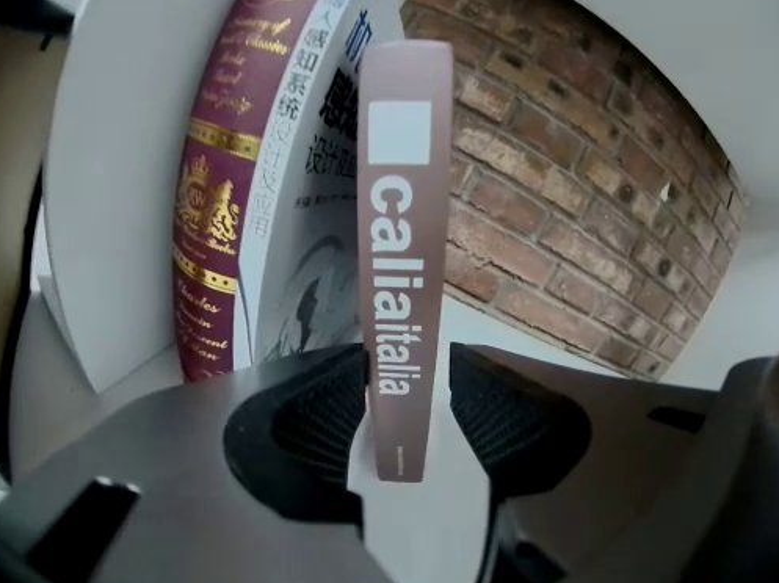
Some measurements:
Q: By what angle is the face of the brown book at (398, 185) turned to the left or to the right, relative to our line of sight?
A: 2 degrees left
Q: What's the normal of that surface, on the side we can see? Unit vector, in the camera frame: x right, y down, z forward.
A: x=-0.06, y=0.48, z=-0.88
